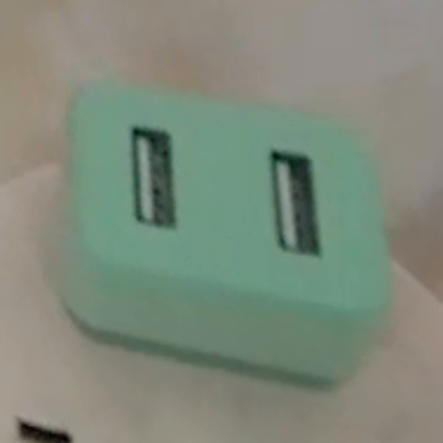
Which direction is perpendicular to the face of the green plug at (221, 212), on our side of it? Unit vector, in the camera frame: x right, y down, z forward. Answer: x=0.12, y=-0.27, z=-0.95
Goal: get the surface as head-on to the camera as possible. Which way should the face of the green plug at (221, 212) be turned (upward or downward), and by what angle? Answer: Turn it down by 16°
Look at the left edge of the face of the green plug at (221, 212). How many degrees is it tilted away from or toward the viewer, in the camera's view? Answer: Toward by 7°
